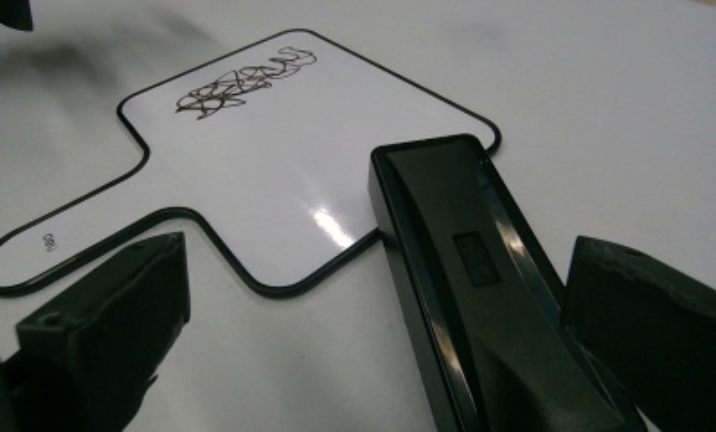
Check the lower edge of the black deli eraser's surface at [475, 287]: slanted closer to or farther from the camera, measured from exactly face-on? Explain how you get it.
Normal (right, down, forward): [-0.01, -0.62, -0.79]
Result: Closer
